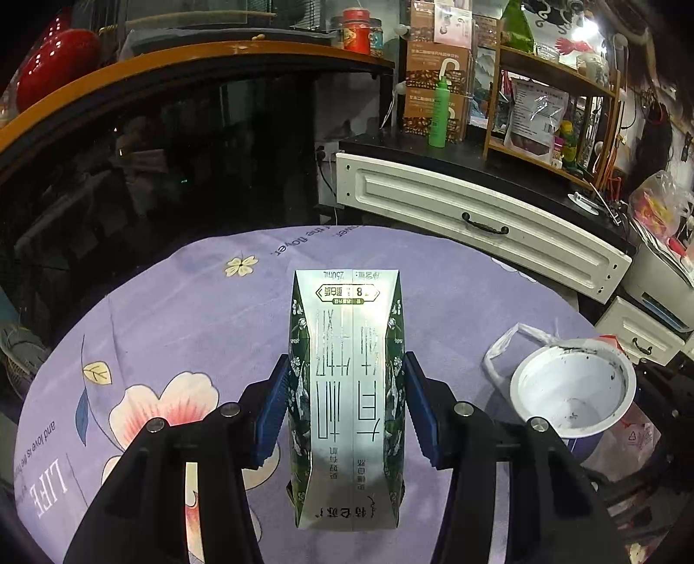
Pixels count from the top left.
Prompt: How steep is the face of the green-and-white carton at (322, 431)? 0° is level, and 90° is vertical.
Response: 29°

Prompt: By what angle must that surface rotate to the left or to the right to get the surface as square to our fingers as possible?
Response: 0°

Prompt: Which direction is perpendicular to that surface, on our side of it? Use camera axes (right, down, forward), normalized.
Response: x=0.01, y=-0.30, z=-0.95

